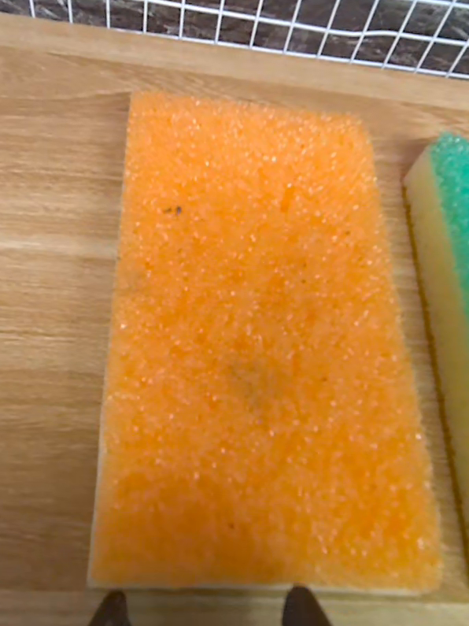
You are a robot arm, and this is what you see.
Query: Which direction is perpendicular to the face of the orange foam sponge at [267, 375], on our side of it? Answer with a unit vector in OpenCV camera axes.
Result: [0.20, -0.49, -0.85]
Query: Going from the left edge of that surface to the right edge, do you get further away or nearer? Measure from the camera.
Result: Further away.
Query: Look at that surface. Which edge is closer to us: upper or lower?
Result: Lower.
